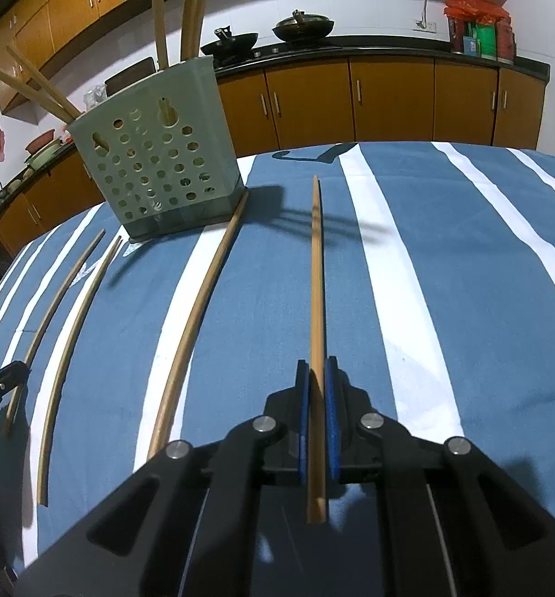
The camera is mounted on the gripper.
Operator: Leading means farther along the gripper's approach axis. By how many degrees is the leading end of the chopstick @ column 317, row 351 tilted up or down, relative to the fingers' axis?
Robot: Up by 34°.
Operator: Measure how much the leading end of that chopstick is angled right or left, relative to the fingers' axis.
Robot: 0°.
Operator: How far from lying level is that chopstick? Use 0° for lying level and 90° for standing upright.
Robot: 1°.
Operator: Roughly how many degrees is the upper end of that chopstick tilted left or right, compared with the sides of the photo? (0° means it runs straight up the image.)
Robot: 0°.
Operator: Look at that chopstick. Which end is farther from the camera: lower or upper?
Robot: The upper end.
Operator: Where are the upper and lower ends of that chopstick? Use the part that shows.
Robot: column 316, row 176 and column 318, row 524
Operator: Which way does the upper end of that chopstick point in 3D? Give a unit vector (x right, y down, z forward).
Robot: x=0.09, y=-0.75, z=0.66
